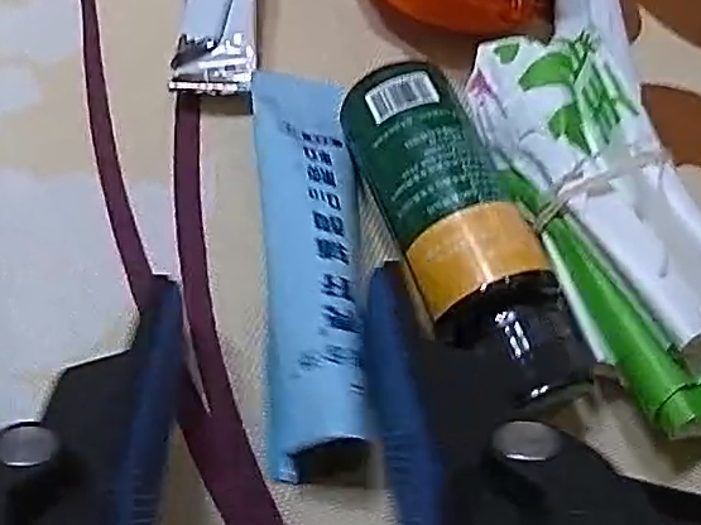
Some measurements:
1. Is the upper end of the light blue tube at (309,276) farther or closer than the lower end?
Farther
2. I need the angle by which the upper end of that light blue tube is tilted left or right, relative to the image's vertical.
Left by 2°
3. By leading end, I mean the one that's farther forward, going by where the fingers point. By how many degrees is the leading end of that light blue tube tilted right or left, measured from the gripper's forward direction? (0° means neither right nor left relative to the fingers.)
0°
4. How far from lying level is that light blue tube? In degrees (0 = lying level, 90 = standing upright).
1°
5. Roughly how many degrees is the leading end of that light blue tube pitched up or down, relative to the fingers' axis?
Up by 31°
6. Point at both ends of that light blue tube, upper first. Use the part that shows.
(300,70) and (318,481)
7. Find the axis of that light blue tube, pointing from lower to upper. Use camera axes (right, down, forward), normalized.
(-0.07, -0.85, 0.52)
